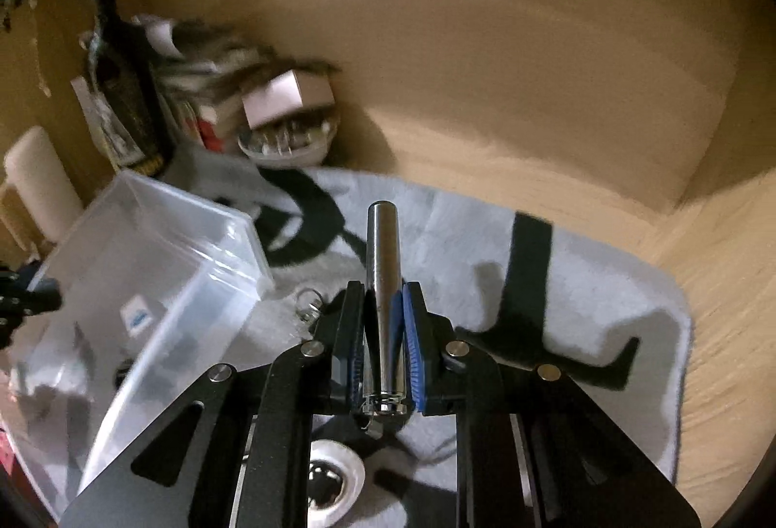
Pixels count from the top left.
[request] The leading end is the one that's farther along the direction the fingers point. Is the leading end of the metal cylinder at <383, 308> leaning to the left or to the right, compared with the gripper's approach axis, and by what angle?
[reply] 0 degrees
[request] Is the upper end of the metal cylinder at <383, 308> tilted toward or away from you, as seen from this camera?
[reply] away from me
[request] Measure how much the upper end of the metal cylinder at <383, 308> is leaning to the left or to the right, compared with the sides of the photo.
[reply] 0 degrees
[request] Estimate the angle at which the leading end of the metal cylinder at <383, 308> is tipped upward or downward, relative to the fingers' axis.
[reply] upward by 32 degrees
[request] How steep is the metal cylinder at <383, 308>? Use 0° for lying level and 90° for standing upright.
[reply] 1 degree
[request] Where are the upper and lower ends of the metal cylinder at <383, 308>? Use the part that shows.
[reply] <383, 201> and <383, 414>
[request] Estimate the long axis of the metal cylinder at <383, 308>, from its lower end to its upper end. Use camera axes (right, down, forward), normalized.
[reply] (-0.01, -0.82, 0.57)
